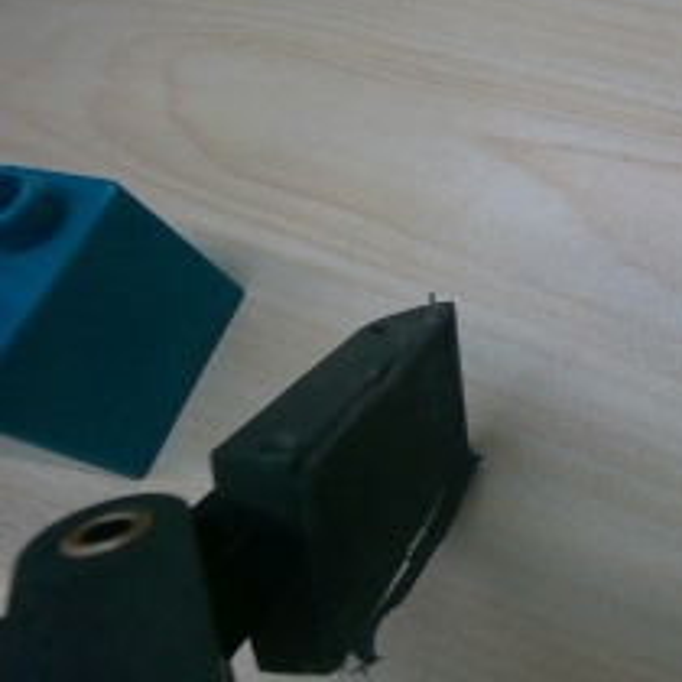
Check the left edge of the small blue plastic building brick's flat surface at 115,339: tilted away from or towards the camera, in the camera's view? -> Towards.
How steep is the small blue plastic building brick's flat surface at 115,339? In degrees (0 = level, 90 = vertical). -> 88°.
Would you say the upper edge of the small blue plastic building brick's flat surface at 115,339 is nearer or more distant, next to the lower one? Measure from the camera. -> Nearer.
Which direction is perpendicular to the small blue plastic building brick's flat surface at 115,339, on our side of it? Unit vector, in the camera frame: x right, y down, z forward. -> x=0.86, y=0.18, z=-0.48
